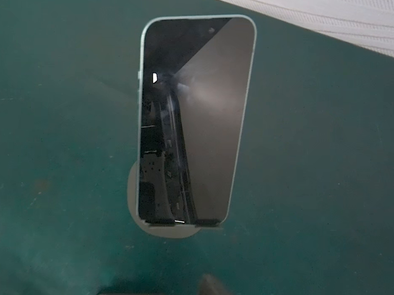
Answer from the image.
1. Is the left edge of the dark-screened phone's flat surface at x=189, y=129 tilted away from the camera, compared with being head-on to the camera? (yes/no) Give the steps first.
Normal (right, down, forward): [0.27, 0.41, -0.87]
Result: no
